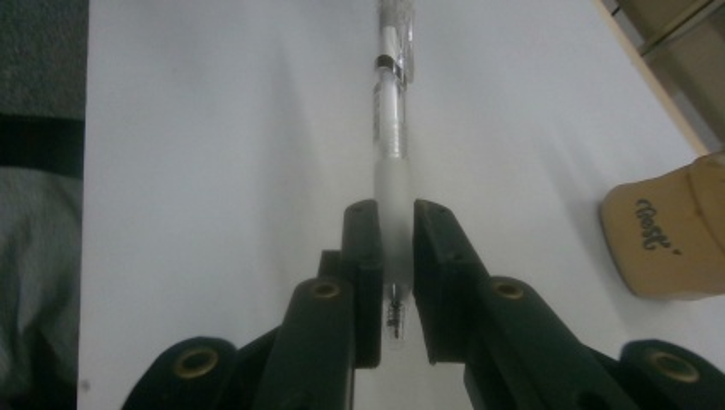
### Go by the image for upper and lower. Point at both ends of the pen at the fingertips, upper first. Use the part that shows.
x=388, y=0 and x=398, y=347

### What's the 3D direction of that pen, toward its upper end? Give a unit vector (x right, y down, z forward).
(0.00, -0.94, 0.33)

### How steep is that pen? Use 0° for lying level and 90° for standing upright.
8 degrees.

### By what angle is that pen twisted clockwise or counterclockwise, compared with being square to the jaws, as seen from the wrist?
0 degrees.

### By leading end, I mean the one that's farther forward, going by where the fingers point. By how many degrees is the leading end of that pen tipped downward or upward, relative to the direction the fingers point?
53 degrees up.

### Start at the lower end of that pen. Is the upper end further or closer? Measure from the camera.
Further.

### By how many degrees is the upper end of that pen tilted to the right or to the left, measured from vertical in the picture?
2 degrees left.

